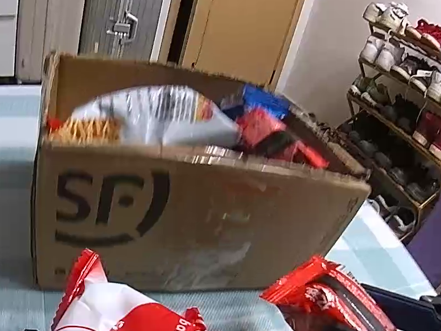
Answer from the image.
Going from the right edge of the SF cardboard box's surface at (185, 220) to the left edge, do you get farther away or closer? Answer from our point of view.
closer
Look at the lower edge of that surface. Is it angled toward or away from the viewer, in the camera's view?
away
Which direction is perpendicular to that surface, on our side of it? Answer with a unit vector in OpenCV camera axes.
[0.33, 0.56, -0.76]
